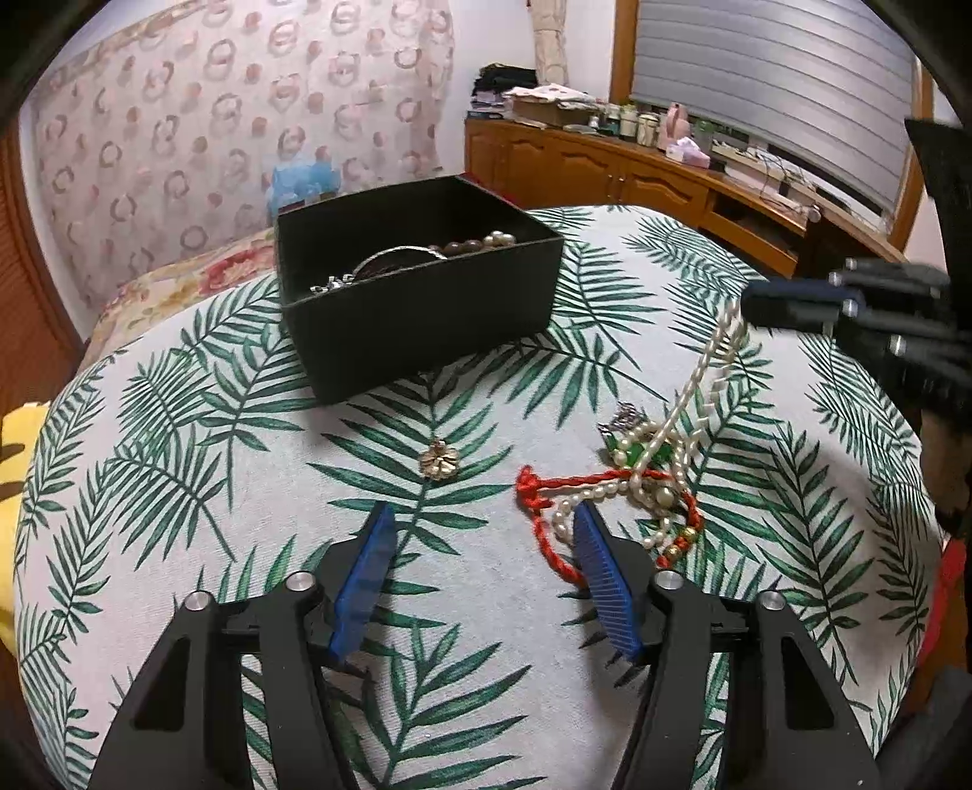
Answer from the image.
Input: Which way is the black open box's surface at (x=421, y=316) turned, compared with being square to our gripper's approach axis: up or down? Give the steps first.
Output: Normal (right, down, forward): (0.47, 0.68, -0.56)
Fingers: (-0.01, -0.22, 0.98)
Result: down
